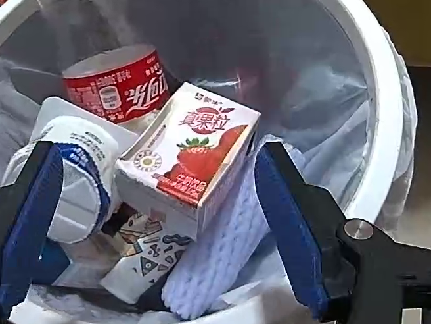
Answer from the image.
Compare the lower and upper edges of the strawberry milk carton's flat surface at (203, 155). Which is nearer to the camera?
Lower.

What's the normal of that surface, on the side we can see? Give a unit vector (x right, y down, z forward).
(-0.03, -0.58, -0.81)

